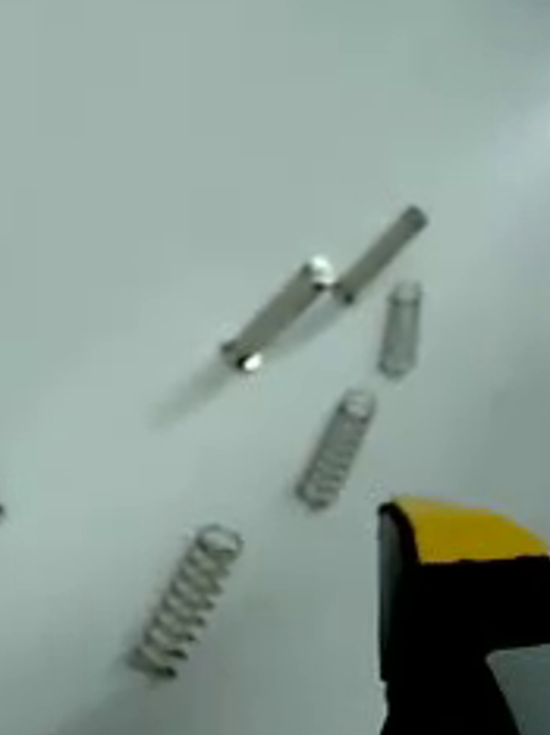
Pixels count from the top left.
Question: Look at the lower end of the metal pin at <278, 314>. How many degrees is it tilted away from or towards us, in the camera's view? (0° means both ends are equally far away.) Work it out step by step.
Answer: Ends: lower <228, 363>; upper <326, 263>
Axis, upper to lower (right, down, forward): (-0.53, 0.46, 0.71)
Result: 43 deg away from us.

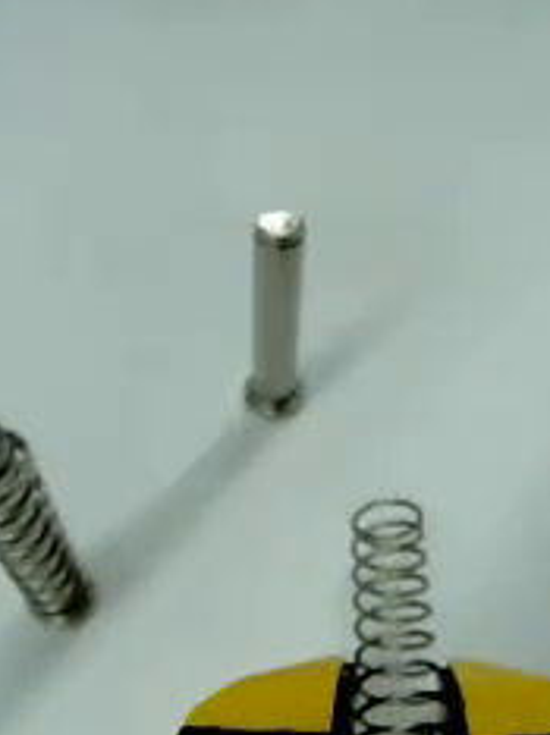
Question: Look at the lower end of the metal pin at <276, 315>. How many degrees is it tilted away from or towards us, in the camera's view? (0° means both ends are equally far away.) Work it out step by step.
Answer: Ends: lower <273, 419>; upper <281, 211>
Axis, upper to lower (right, down, forward): (-0.02, 0.69, 0.73)
Result: 44 deg away from us.

